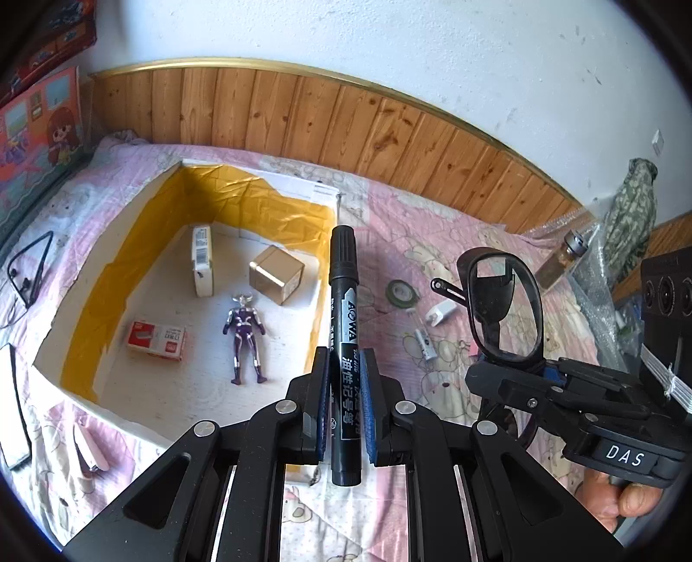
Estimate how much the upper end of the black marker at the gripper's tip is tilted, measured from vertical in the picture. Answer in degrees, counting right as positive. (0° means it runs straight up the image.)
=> -1
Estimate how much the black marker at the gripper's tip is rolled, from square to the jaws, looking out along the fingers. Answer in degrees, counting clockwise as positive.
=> -1
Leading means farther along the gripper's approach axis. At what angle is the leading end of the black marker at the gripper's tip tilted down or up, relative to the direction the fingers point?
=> up by 50°
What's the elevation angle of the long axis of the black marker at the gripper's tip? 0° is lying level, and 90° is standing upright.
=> 13°
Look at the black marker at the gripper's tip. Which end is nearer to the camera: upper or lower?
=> lower
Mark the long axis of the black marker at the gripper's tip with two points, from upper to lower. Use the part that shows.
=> x=342, y=225 and x=346, y=486
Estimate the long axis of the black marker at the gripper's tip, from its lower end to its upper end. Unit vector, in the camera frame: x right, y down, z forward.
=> x=-0.02, y=-0.90, z=0.44
